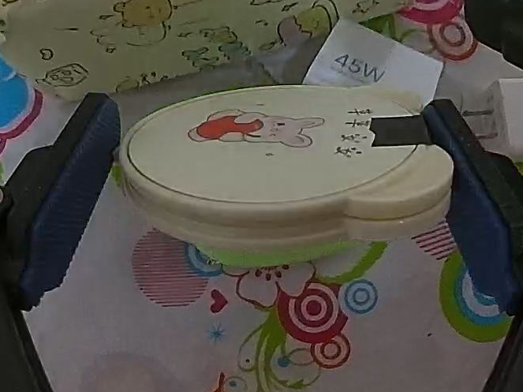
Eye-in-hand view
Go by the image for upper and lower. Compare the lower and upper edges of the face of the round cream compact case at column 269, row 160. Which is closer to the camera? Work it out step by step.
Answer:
Normal (right, down, forward): [-0.06, -0.78, -0.62]
Result: Lower
